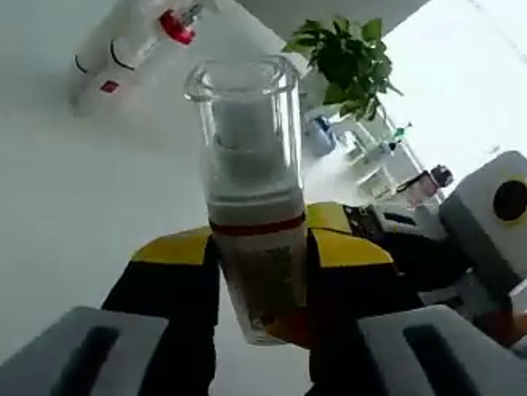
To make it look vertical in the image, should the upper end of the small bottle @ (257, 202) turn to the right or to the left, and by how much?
turn it right by 4°
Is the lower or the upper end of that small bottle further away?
lower
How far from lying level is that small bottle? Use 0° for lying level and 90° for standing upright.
37°
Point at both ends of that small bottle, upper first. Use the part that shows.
(247, 58) and (268, 343)
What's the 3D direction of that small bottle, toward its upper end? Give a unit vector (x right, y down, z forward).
(-0.06, -0.85, -0.53)
